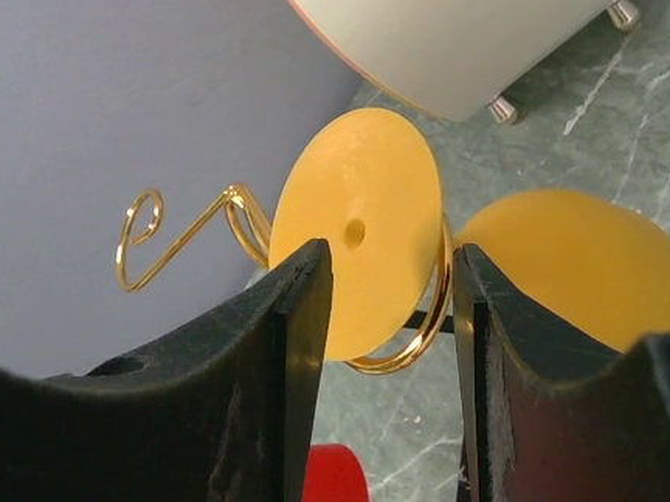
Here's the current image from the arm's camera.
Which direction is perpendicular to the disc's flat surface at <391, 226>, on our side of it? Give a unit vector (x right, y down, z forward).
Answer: [-0.71, -0.17, -0.68]
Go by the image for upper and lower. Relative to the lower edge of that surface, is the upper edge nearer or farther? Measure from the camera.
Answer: Farther.
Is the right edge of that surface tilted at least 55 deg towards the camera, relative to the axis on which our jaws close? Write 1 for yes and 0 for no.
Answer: 0
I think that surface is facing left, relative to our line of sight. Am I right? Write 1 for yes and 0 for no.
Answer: 1
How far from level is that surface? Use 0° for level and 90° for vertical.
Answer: 4 deg.
